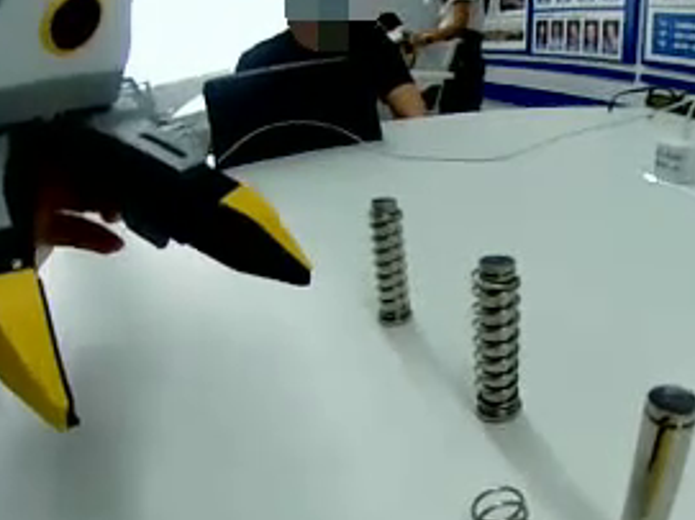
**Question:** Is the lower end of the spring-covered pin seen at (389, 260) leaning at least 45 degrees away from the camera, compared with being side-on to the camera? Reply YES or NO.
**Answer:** NO

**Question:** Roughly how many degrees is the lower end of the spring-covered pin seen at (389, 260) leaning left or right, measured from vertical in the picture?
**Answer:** 6 degrees right

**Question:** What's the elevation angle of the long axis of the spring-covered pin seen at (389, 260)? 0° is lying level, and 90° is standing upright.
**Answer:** 89 degrees

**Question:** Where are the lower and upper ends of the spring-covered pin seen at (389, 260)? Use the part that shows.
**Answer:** (397, 324) and (383, 197)

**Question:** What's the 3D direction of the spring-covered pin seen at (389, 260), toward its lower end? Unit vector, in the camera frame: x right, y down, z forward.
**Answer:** [0.15, 0.91, 0.38]

